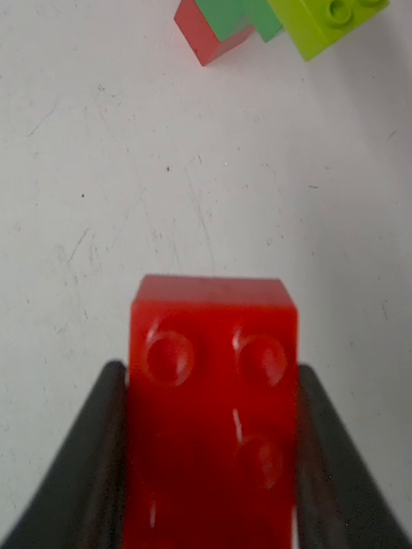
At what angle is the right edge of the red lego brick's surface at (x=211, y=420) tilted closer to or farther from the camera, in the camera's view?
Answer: 4 degrees farther from the camera
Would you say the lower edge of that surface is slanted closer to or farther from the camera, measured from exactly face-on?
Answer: farther from the camera
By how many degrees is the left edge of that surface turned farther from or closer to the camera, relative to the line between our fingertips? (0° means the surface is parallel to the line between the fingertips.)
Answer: 3 degrees closer to the camera
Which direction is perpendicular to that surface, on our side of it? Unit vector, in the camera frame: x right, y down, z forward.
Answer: x=0.05, y=0.12, z=-0.99
